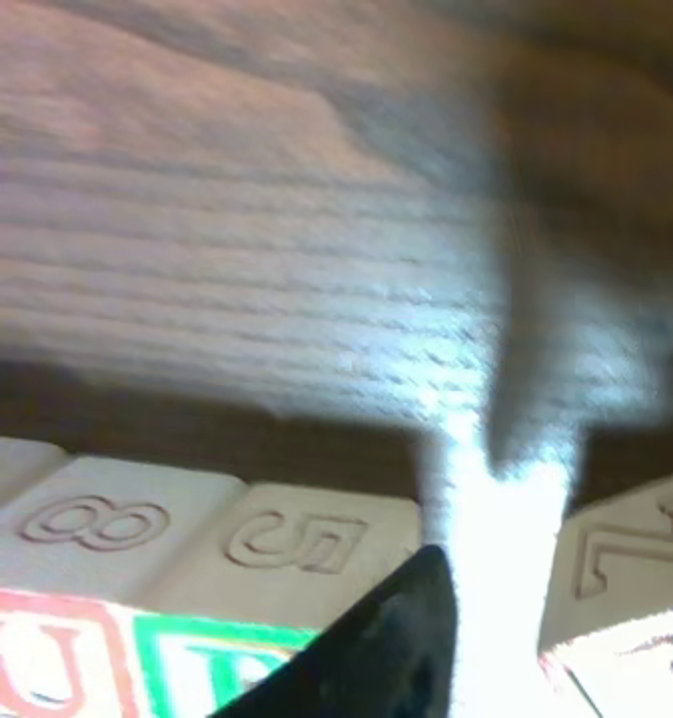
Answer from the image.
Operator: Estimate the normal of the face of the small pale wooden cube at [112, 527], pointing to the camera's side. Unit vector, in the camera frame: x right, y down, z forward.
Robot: (0.01, -0.90, -0.44)
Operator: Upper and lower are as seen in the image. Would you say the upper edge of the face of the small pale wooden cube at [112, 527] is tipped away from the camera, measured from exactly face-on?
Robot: Yes
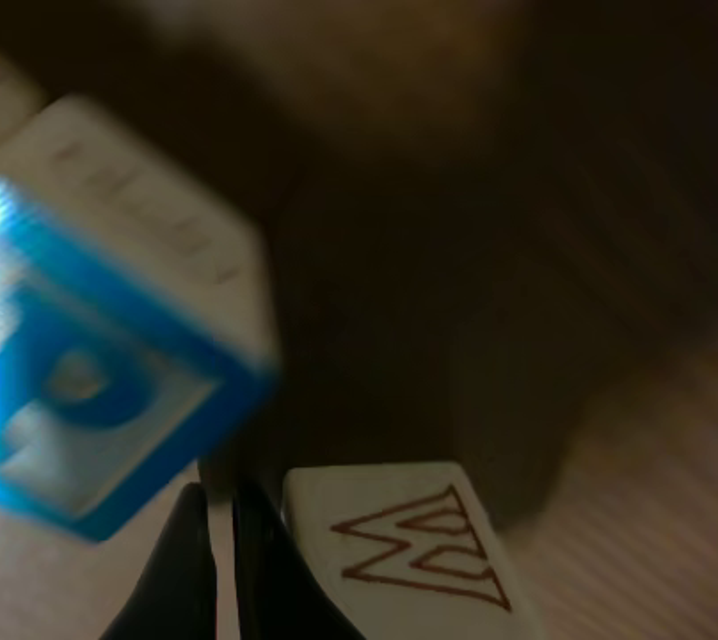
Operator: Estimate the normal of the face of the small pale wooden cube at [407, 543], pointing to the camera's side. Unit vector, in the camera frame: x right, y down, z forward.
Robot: (0.12, -0.85, -0.51)
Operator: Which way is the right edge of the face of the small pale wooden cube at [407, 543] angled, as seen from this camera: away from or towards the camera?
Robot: Away from the camera
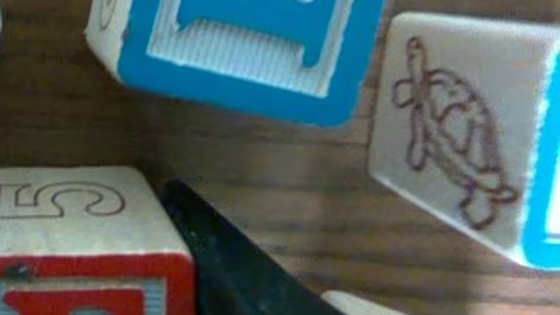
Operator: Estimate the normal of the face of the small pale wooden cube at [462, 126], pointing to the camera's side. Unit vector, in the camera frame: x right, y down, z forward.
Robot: (-0.90, -0.03, -0.43)
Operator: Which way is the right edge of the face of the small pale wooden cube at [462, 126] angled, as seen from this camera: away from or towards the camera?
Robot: Towards the camera
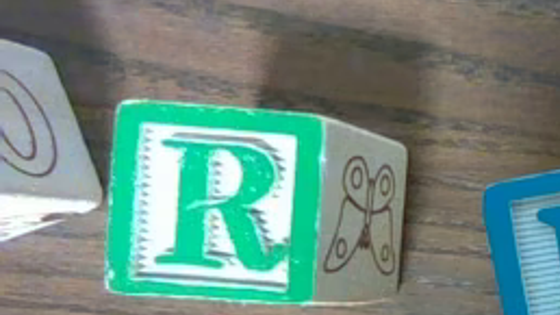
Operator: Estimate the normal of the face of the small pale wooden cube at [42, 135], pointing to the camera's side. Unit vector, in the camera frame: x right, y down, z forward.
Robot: (0.84, -0.33, -0.43)
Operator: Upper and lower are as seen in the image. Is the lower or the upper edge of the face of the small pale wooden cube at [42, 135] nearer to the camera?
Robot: The lower edge
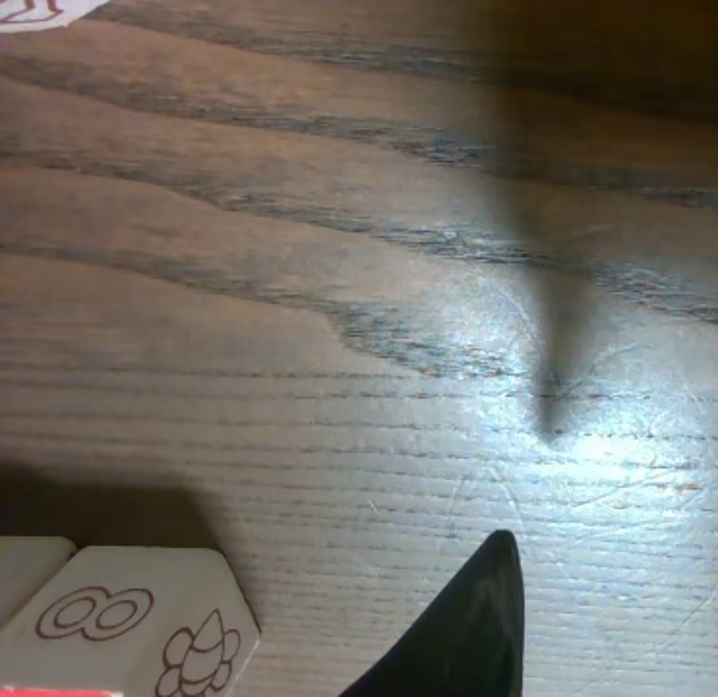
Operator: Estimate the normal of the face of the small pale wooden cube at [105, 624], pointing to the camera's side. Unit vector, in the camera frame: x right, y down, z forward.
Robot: (-0.11, -0.79, -0.60)
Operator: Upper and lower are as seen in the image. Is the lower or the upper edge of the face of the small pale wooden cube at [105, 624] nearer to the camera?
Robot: The lower edge
